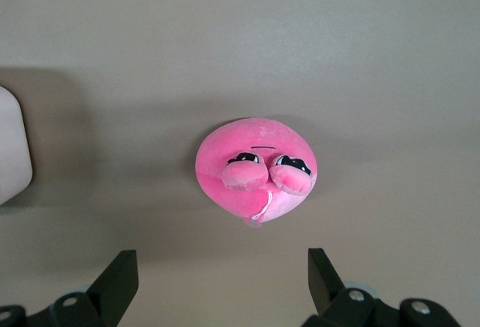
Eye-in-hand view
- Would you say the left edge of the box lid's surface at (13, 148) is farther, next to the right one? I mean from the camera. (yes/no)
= No
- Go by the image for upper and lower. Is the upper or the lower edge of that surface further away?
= Upper
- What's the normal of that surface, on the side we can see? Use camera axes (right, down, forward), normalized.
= (0.98, -0.11, 0.16)
